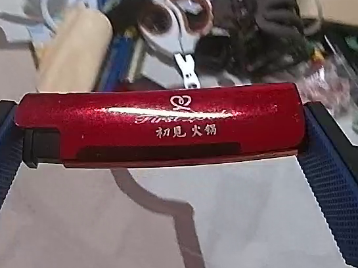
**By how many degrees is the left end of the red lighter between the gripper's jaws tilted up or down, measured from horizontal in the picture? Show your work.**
Ends: left x=14, y=131; right x=304, y=116
Result: 3 deg down

